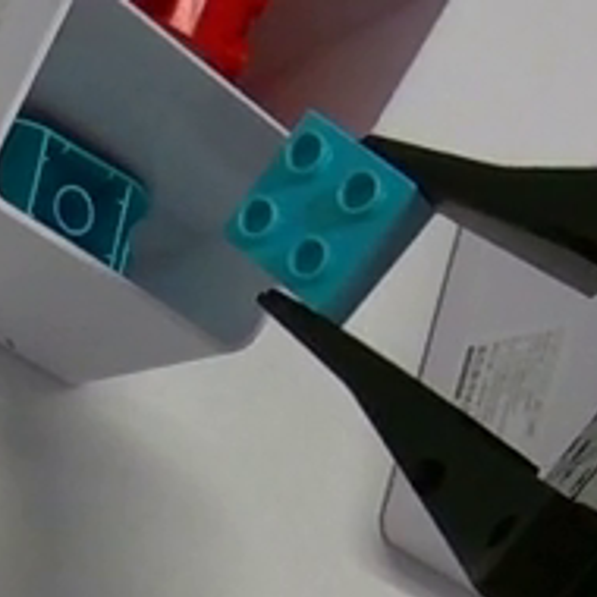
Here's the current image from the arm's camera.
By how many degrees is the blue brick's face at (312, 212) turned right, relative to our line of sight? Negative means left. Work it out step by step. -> Normal (right, down, forward): (-0.27, -0.21, -0.94)
Result: -16
